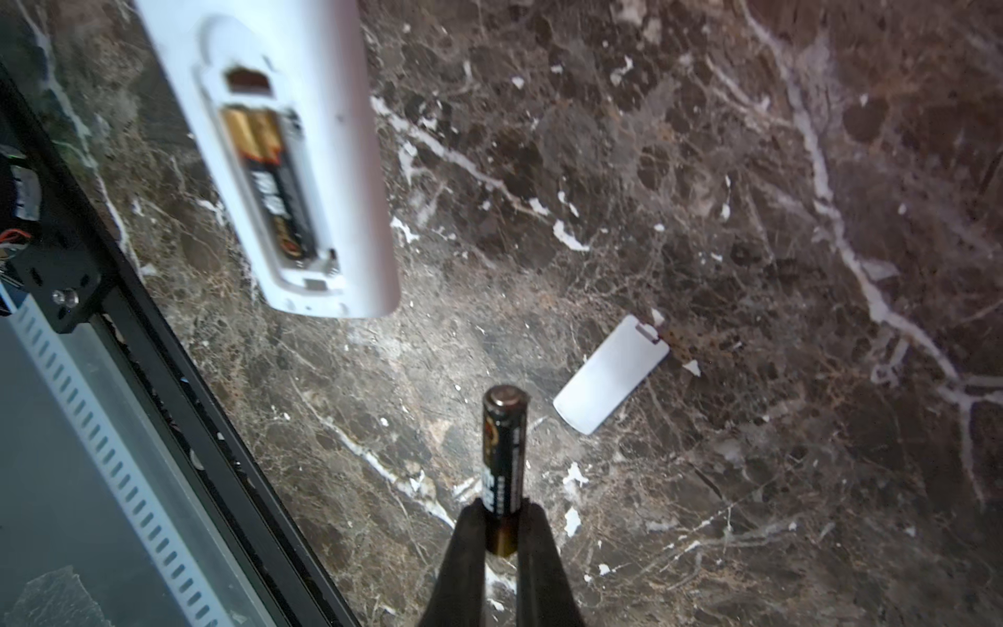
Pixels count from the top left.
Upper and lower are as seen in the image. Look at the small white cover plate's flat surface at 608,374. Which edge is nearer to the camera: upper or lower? upper
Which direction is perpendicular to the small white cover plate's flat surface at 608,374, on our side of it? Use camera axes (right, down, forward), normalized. (-0.28, 0.14, -0.95)
